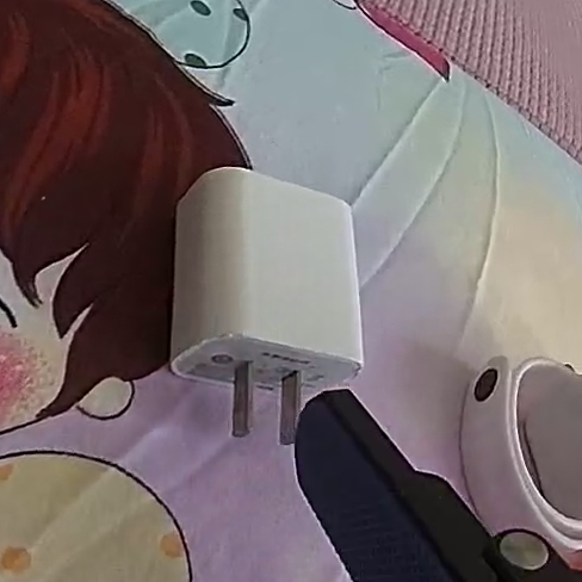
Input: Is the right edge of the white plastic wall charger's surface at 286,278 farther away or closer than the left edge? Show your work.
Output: Normal (right, down, forward): (0.53, -0.39, -0.75)
Result: Farther away
